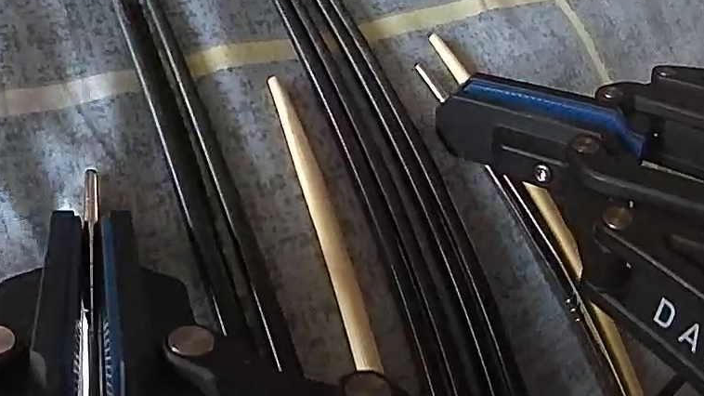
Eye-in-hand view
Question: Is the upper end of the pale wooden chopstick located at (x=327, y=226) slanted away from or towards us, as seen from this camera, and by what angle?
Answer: 8° away

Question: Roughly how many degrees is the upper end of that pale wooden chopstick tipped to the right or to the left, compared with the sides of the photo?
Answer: 18° left

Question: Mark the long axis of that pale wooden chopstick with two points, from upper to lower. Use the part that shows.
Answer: (x=273, y=76) and (x=371, y=378)

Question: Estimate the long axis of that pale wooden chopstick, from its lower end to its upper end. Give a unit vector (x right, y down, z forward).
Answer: [-0.35, -0.92, 0.16]

